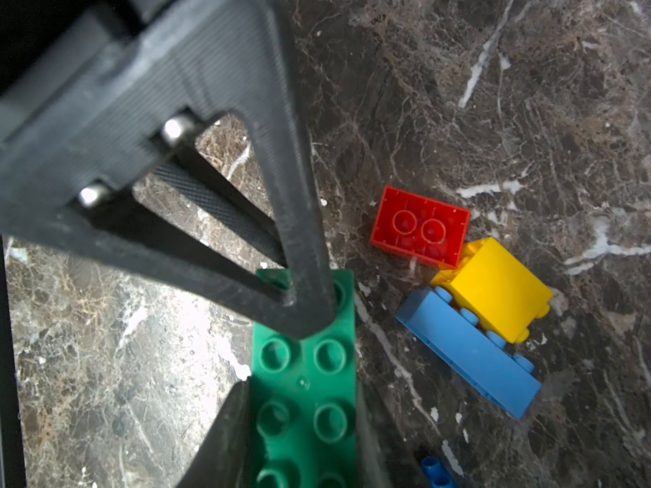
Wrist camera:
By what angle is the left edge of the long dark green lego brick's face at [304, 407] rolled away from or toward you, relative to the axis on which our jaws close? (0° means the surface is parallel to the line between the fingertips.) Toward by 1°.
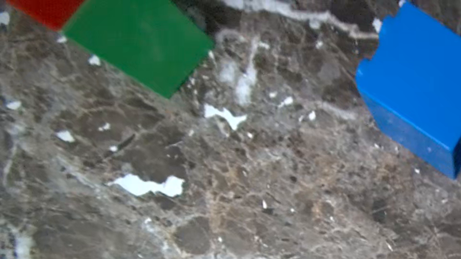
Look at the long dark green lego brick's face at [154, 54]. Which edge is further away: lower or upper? Lower.
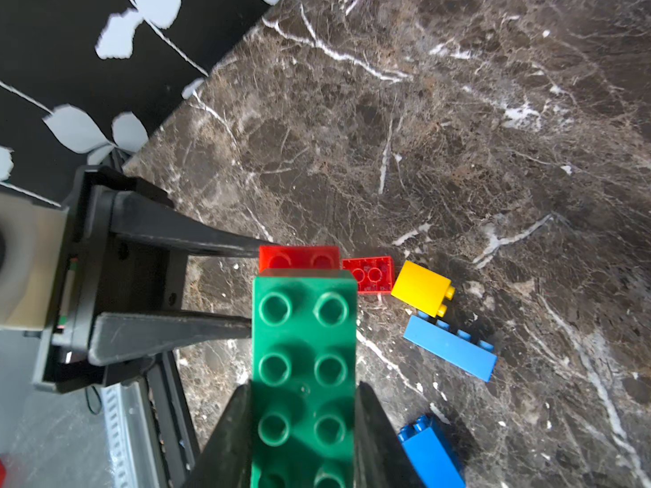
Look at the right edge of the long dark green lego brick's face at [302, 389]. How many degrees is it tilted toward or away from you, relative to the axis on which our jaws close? Away by 2°.
